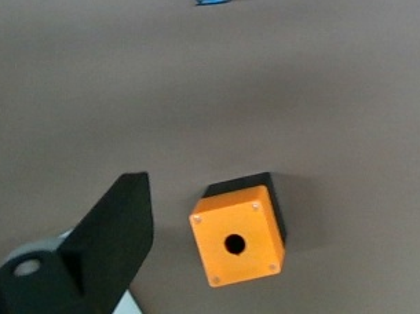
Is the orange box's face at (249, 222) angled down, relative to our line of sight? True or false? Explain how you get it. Normal (right, down, forward): [-0.24, 0.38, -0.89]
Result: true
